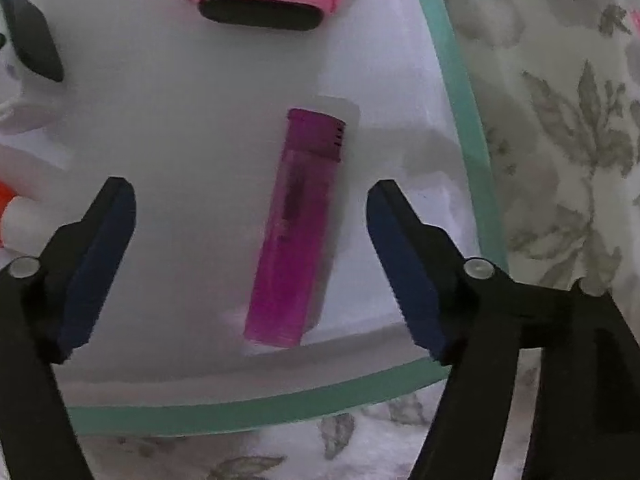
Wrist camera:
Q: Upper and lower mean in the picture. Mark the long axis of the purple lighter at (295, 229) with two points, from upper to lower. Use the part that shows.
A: (317, 112) and (268, 345)
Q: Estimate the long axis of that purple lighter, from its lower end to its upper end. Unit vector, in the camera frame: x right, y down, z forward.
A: x=0.19, y=-0.98, z=-0.09
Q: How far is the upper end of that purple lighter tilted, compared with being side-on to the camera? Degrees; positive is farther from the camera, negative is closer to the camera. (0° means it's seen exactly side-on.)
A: -4
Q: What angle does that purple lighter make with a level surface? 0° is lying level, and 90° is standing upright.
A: 3 deg
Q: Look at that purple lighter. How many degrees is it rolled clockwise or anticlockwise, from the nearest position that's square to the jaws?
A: 13 deg clockwise
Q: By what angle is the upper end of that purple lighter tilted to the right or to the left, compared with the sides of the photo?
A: 12 deg to the right
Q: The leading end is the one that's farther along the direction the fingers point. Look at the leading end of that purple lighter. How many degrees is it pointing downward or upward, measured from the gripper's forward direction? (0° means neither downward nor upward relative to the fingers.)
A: 59 deg upward
